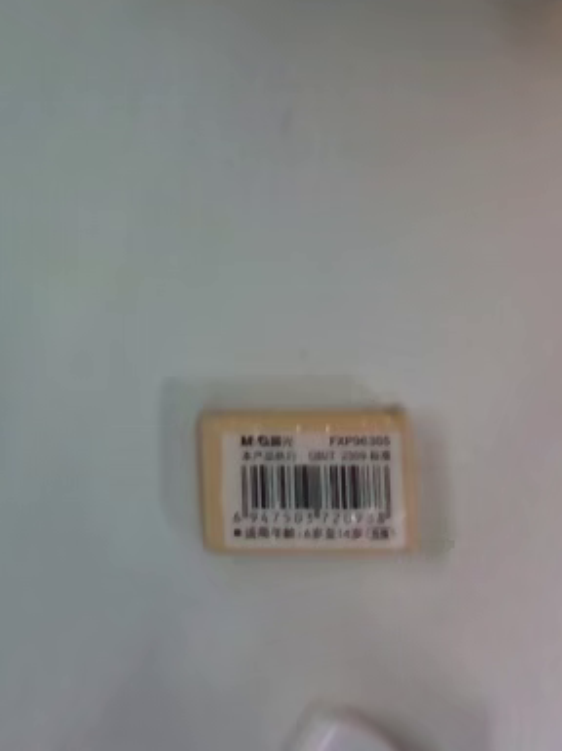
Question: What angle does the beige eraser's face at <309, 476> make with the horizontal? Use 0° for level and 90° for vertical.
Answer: 1°

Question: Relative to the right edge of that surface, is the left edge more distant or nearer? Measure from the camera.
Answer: nearer

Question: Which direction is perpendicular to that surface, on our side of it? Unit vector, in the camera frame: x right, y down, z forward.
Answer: x=0.15, y=-0.02, z=-0.99

